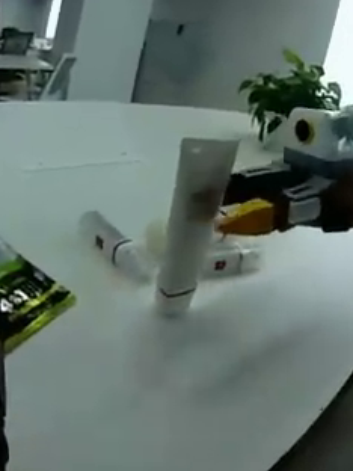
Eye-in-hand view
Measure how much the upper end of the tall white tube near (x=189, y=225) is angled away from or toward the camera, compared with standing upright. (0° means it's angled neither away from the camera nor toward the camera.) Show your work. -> Ends: upper (x=210, y=135); lower (x=169, y=316)
Axis, lower to upper (right, down, forward): [0.17, -0.83, -0.52]
Up: [0.20, -0.83, -0.53]
Result: 0°.
